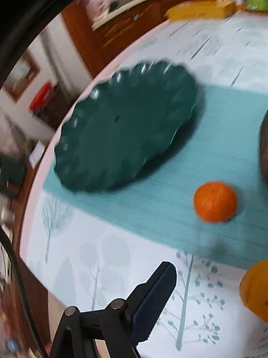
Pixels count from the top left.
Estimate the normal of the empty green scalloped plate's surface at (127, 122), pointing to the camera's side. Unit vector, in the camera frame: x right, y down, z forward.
x=-0.47, y=-0.38, z=-0.80
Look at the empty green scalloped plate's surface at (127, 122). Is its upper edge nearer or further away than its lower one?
Further away
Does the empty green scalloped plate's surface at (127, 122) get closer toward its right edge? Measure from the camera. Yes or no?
Yes
